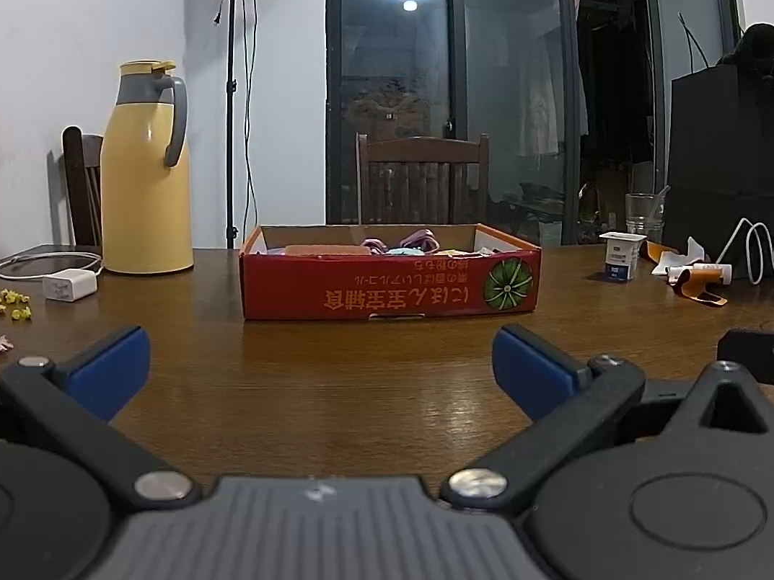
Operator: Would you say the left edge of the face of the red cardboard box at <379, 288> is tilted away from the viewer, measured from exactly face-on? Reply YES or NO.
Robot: NO
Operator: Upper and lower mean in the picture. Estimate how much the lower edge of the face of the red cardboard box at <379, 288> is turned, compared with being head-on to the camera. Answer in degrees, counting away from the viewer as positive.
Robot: 17
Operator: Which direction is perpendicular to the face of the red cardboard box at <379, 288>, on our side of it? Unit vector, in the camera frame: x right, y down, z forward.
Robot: (0.16, 0.29, -0.94)
